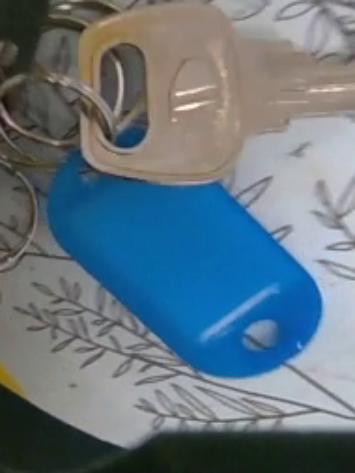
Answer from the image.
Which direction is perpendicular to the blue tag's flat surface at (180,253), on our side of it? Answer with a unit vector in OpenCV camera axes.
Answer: x=0.19, y=0.28, z=-0.94
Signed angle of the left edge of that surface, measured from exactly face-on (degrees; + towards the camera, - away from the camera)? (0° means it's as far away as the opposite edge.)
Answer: 12
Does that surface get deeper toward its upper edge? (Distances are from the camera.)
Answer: Nope.
